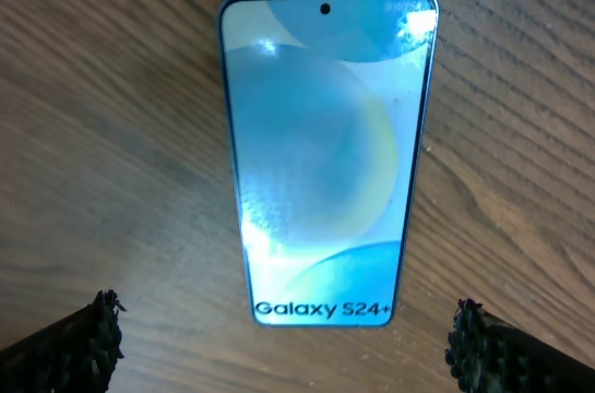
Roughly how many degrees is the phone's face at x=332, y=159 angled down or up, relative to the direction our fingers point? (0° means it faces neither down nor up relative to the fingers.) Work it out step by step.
Normal (right, down, forward): x=-0.03, y=0.46, z=-0.89
Fingers: x=-0.01, y=-0.44, z=0.90
Result: Down by 2 deg.
